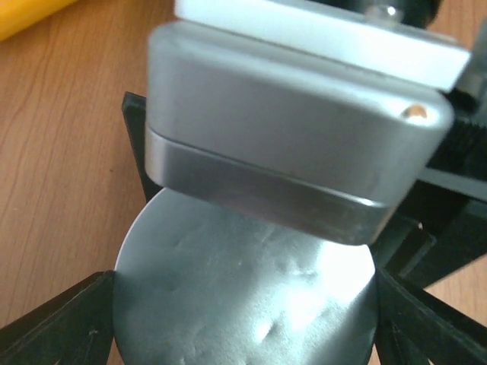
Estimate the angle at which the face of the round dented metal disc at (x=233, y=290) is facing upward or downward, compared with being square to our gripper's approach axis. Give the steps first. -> Normal (right, down, forward): [-0.05, -0.27, -0.96]
Fingers: [0.00, -0.41, 0.91]
Result: 40 degrees up
